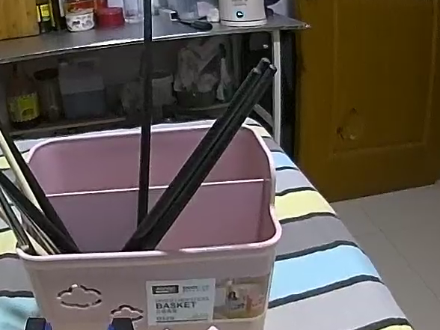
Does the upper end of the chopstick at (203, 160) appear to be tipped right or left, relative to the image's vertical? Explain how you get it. Ends: upper (271, 62); lower (131, 256)
Result: right
